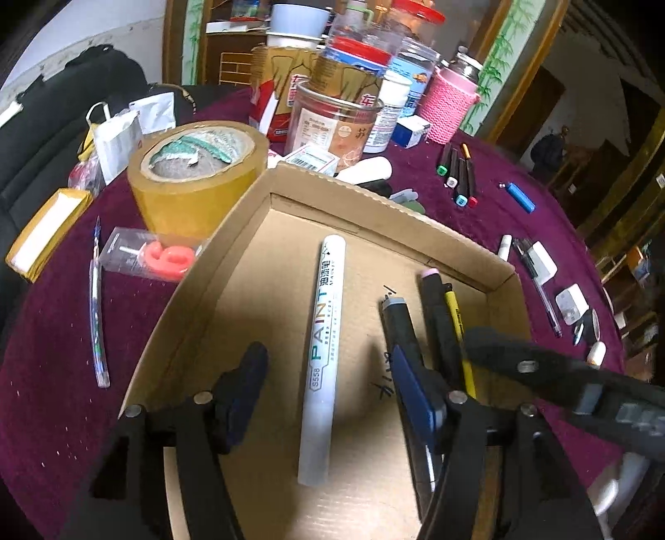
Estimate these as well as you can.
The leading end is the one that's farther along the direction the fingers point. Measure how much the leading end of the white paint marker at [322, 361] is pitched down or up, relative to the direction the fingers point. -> Up by 44 degrees.
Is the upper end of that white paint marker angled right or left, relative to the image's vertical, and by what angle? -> Right by 5 degrees.
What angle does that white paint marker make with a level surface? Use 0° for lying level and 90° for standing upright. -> 1 degree.
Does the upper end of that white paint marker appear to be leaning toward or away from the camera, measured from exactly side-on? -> Away.
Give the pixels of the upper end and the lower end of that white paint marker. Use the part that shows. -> [334, 234] and [311, 486]
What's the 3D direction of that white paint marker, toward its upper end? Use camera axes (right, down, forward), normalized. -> (0.07, -0.84, 0.54)
